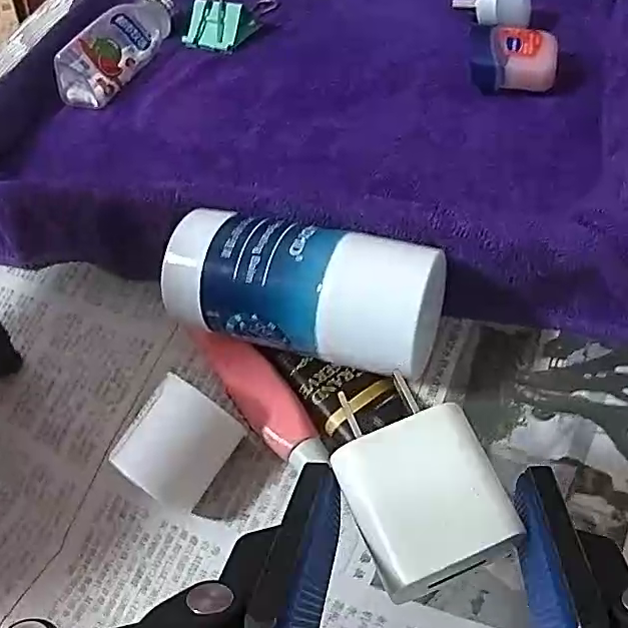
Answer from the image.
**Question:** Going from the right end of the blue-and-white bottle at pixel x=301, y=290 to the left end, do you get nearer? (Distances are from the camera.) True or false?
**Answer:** false

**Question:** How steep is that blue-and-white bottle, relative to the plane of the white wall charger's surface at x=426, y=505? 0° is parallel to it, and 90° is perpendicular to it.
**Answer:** 2°

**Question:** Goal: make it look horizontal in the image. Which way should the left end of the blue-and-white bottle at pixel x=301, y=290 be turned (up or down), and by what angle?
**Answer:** turn it 12° down

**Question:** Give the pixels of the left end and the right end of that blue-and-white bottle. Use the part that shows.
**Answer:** x=162, y=261 and x=440, y=319

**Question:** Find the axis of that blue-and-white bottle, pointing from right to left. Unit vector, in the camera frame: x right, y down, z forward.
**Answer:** x=-0.92, y=-0.20, z=0.34

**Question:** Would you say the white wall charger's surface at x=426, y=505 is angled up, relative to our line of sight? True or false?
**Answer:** true

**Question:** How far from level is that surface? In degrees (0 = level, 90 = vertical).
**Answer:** 5°

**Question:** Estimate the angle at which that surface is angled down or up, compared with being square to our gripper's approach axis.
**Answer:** 43° up

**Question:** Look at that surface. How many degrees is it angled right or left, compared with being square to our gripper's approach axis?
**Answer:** 6° left

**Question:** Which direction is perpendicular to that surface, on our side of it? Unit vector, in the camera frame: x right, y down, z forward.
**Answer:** x=-0.23, y=-0.48, z=-0.85

